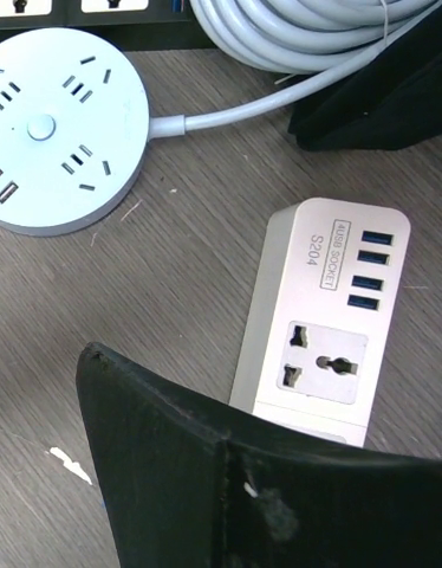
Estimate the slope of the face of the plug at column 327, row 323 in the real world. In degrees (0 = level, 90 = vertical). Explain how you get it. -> Normal (right, down, forward): (0.29, -0.05, -0.96)
Up: (0.30, -0.05, -0.95)
Result: 0°
